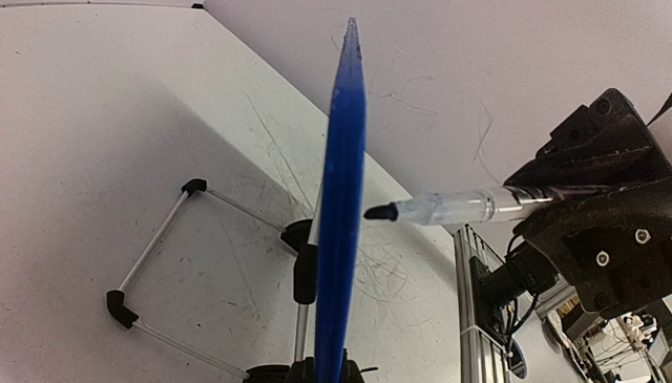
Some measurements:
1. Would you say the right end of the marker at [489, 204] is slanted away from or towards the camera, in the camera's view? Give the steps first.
Ends: right [613, 187]; left [365, 219]
Axis, left to right (right, down, forward): [0.96, -0.08, 0.26]
Result: away
